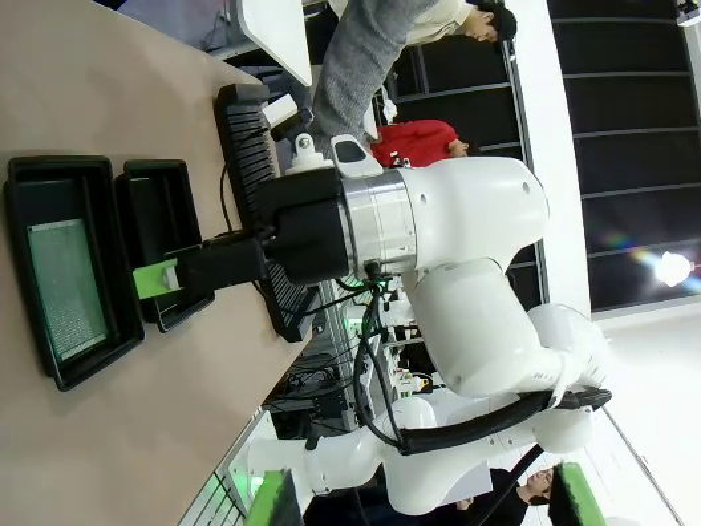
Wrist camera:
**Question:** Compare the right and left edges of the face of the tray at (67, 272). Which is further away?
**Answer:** right

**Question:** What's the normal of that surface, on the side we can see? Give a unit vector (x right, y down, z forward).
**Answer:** x=0.97, y=-0.16, z=-0.20

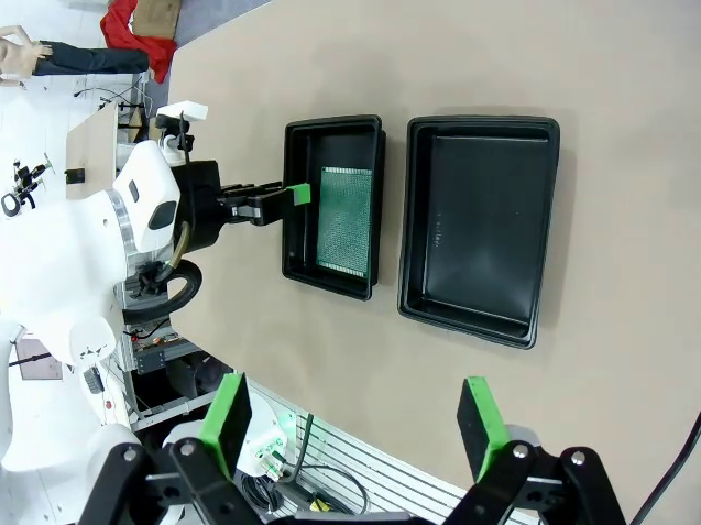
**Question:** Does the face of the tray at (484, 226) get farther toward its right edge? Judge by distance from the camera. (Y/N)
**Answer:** N

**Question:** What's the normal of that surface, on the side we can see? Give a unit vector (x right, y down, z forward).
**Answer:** x=-0.62, y=0.13, z=-0.77

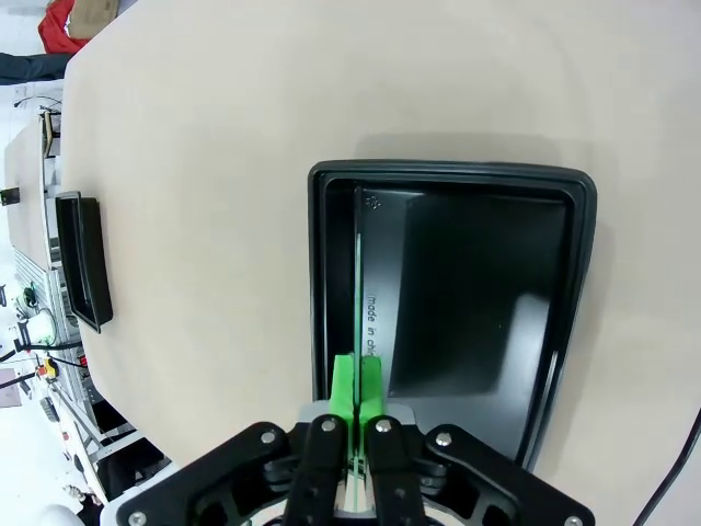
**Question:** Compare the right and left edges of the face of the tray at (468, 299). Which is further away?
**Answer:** left

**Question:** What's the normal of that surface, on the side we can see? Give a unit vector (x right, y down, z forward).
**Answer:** x=-0.54, y=0.19, z=-0.82

